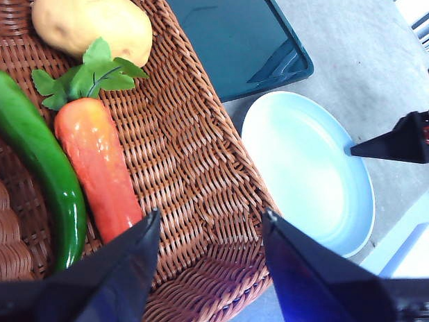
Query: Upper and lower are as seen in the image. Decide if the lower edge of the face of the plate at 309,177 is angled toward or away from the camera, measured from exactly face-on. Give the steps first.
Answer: Normal (right, down, forward): (0.51, -0.37, -0.78)
Result: Toward the camera.
